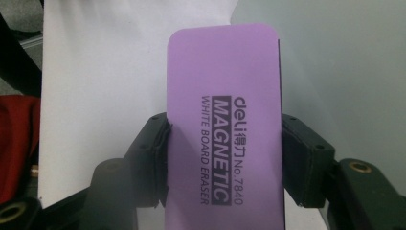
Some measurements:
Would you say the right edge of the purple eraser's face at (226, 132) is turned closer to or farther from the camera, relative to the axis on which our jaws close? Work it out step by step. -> Normal (right, down, forward): (-0.17, -0.06, -0.98)
Line between the fingertips: (1.00, 0.01, 0.01)
Result: Closer
